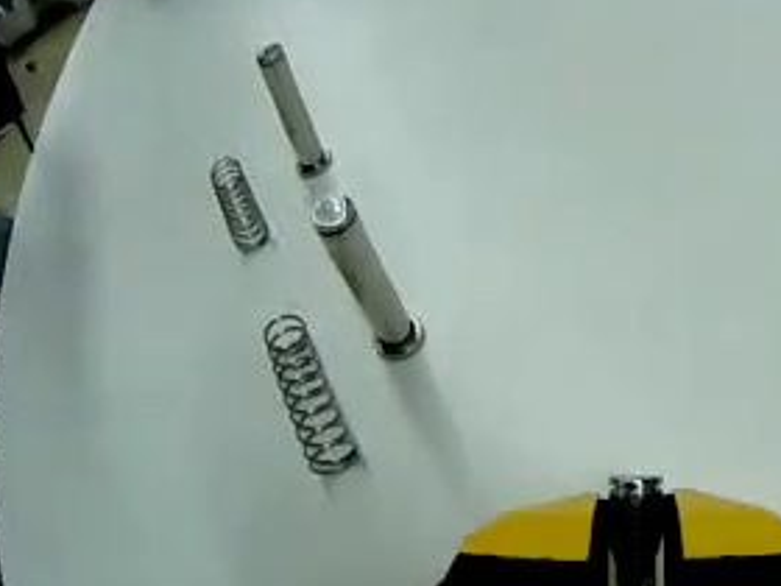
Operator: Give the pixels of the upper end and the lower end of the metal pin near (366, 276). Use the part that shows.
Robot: (325, 195) and (411, 355)
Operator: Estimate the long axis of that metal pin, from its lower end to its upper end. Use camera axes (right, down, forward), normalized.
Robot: (-0.30, -0.58, -0.76)
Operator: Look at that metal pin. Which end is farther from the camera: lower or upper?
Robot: The lower end.
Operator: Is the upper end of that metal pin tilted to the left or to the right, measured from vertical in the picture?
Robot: To the left.
